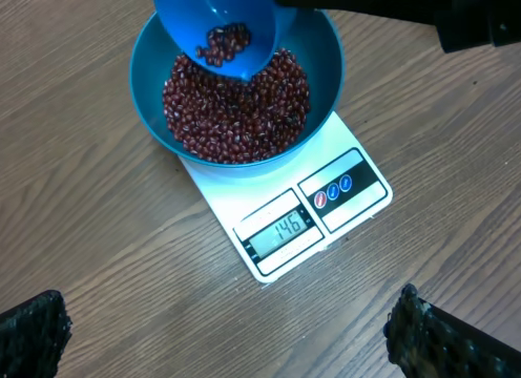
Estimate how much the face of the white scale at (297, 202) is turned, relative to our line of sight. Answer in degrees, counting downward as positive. -7
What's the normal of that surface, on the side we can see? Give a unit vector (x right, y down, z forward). (0.05, -0.16, -0.99)
